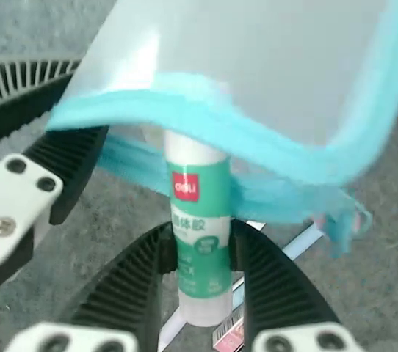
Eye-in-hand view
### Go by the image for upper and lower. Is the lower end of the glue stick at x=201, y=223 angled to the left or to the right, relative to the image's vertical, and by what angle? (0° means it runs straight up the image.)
2° right.

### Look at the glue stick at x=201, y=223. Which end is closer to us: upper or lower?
Upper.

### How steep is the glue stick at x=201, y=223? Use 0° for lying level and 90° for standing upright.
5°.

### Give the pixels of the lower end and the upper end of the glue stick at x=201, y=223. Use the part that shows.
x=205, y=326 and x=197, y=129

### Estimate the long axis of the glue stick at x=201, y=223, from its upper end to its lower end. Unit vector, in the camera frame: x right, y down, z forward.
(0.04, 0.96, 0.28)

